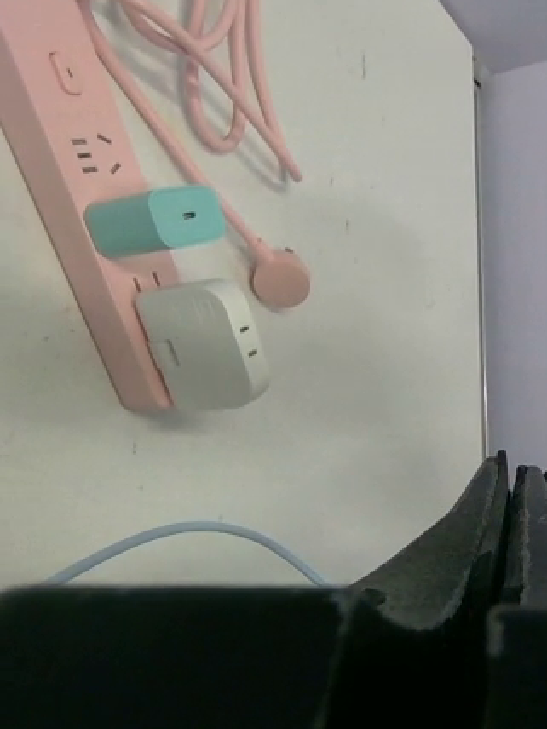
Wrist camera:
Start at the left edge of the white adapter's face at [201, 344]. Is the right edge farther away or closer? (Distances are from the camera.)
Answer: Closer
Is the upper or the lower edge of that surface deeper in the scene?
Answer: The lower edge
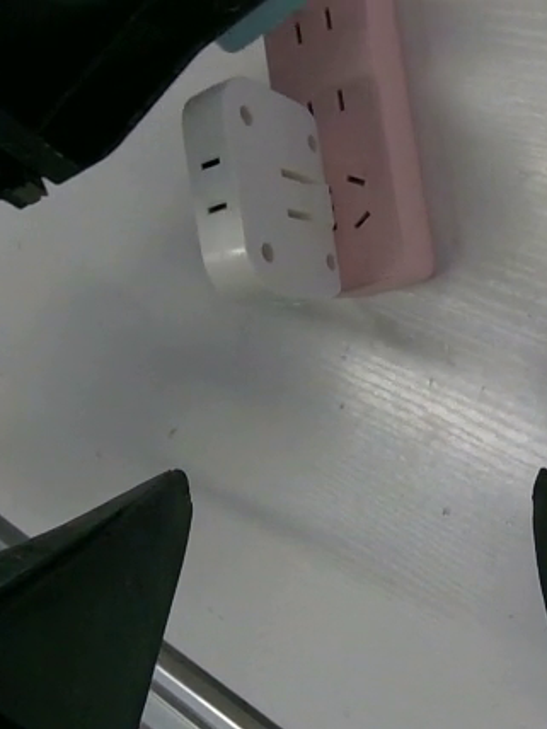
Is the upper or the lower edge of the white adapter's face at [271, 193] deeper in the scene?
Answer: The upper edge
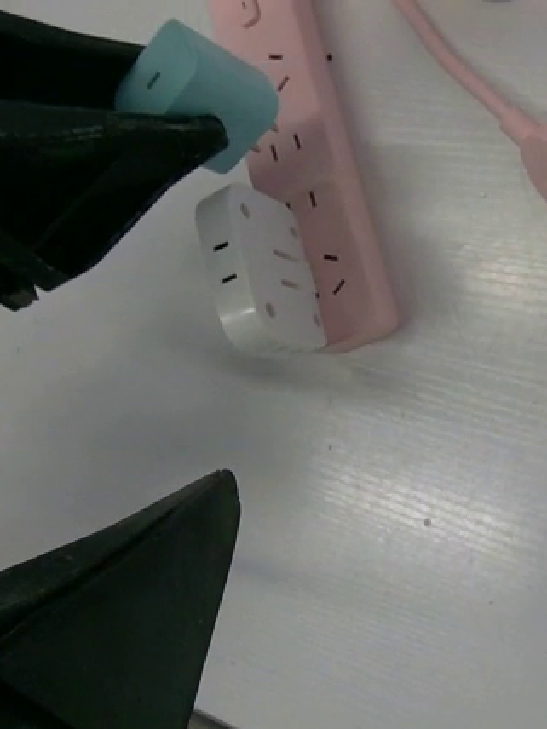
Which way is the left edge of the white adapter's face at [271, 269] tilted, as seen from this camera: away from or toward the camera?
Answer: Toward the camera
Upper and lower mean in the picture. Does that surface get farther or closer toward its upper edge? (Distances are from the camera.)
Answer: Farther
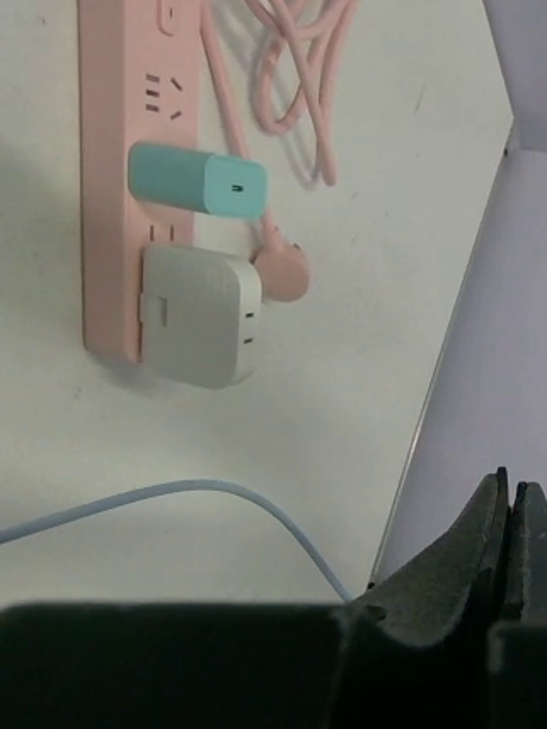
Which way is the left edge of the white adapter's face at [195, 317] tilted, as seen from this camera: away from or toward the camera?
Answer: Away from the camera
